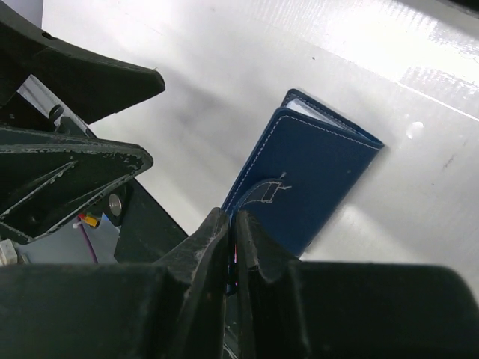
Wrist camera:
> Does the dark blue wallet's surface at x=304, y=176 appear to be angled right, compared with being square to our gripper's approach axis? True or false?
True
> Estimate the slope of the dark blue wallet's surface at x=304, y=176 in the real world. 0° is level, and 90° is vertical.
64°
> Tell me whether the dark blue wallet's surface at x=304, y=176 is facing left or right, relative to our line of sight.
Right
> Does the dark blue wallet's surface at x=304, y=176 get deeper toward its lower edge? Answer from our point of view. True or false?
True
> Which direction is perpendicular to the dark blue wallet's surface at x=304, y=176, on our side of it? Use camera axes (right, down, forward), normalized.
(0.36, 0.56, -0.75)
